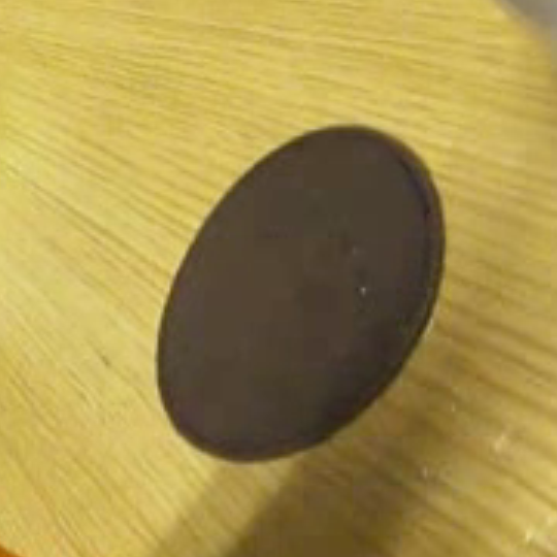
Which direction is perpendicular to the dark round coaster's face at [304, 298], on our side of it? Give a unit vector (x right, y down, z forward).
(-0.65, -0.36, -0.67)
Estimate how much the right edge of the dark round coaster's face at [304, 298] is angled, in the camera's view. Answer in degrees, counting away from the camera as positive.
-42
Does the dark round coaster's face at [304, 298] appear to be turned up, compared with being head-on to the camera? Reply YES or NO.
YES
